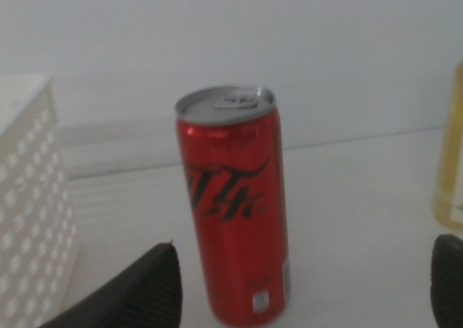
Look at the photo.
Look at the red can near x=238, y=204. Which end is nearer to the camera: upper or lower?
upper
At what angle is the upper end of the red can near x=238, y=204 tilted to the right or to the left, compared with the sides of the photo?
8 degrees left
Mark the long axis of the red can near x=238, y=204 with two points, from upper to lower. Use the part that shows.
x=221, y=86 and x=255, y=327
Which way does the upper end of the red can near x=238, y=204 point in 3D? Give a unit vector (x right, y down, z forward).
(-0.12, -0.85, -0.51)
